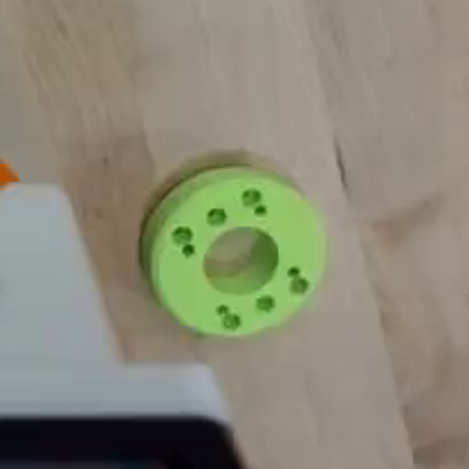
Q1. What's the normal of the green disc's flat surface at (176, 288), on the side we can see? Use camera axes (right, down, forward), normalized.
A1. [0.43, 0.40, -0.81]

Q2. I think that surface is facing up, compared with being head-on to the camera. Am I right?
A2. No

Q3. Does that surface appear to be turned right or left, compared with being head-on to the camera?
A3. Right

